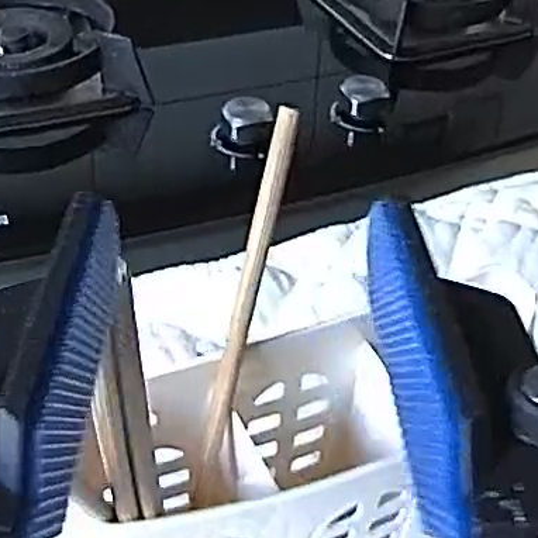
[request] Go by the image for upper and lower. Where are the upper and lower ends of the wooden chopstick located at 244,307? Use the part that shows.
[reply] 289,107 and 196,505
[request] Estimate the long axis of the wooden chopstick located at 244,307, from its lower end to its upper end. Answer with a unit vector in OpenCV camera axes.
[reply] (0.21, -0.93, -0.29)
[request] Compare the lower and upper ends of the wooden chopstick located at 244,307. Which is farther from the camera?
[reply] lower
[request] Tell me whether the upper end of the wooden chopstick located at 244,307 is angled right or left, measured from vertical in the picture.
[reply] right
